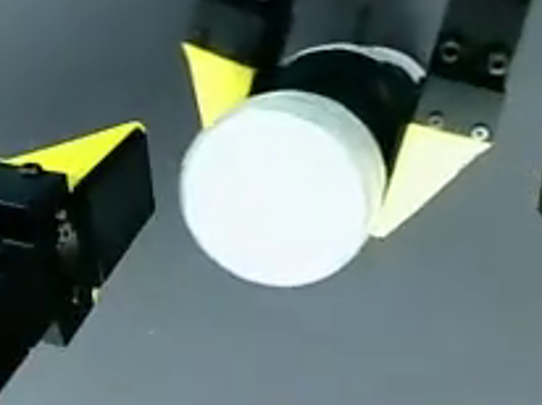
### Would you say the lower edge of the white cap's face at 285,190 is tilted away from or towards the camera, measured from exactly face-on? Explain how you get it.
Normal (right, down, forward): x=-0.19, y=0.28, z=-0.94
Result: away

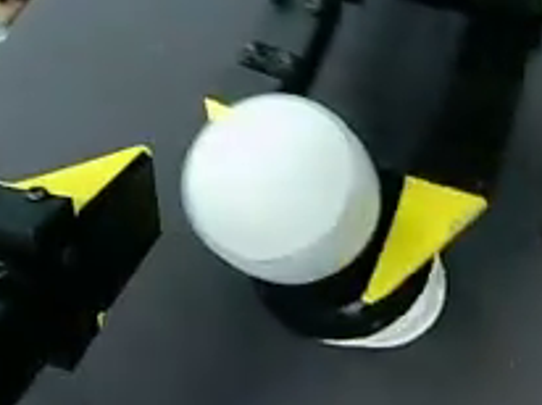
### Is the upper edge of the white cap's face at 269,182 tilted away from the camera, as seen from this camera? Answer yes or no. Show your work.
Normal (right, down, forward): x=-0.26, y=-0.22, z=-0.94
Result: yes

